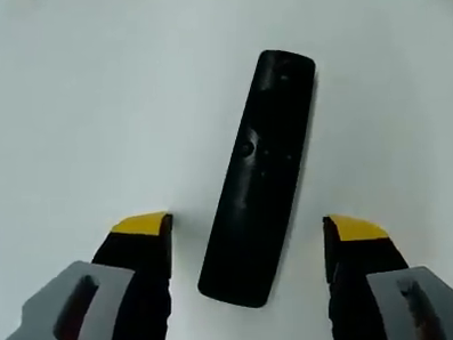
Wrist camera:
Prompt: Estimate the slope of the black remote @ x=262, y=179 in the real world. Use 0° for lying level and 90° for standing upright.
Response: 1 degree.

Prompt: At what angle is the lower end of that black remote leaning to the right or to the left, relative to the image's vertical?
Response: 11 degrees left.

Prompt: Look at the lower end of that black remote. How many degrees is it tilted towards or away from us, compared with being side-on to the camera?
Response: 7 degrees towards.

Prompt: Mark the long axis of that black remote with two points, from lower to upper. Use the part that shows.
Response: x=235, y=304 and x=284, y=51

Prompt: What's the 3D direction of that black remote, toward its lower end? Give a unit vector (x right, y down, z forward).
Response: (-0.22, 0.97, -0.10)

